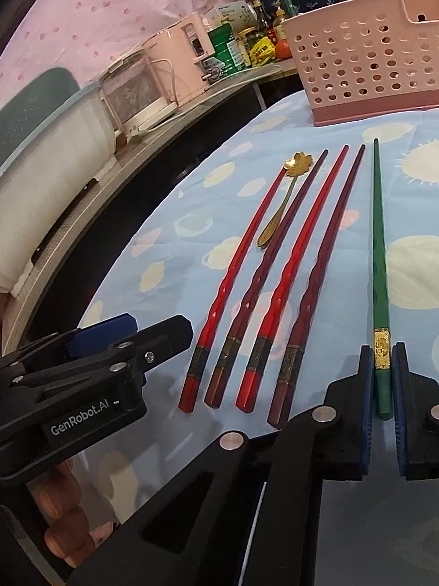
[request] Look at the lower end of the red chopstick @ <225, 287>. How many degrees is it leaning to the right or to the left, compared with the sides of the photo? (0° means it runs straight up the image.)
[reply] Left by 23°
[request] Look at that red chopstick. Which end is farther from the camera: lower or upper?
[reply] Upper
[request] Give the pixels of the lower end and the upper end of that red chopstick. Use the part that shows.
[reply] <184, 412> and <285, 169>
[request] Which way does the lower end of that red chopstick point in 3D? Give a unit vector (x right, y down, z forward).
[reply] [-0.36, 0.81, -0.46]
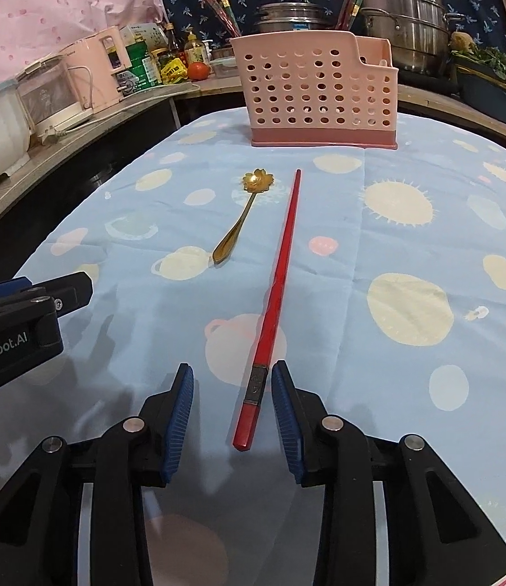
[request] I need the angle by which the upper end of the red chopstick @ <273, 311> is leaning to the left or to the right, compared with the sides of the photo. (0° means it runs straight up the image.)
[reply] Right by 12°
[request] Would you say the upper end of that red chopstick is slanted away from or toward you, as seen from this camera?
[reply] Away
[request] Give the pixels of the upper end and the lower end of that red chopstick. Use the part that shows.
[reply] <299, 169> and <239, 450>
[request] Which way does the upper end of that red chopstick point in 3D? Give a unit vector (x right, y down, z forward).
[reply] [0.21, -0.76, 0.62]
